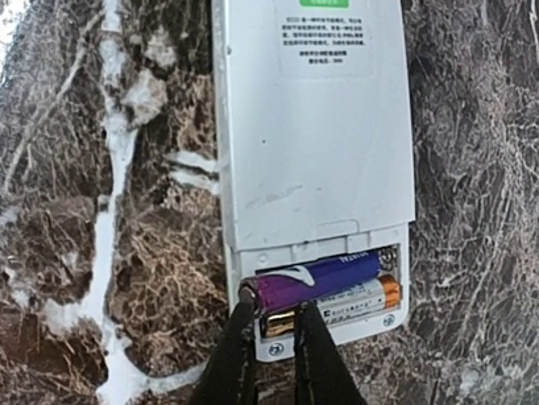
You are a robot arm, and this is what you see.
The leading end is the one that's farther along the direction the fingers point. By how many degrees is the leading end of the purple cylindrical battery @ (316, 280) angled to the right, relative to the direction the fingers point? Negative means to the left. 60
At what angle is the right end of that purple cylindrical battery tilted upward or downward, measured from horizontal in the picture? Up by 15 deg
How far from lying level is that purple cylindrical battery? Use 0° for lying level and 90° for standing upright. 14 deg
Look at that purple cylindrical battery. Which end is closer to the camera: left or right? Left
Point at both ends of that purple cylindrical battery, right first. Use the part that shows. (381, 261) and (251, 297)
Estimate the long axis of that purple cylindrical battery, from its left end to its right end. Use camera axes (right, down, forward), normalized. (0.84, -0.11, 0.52)
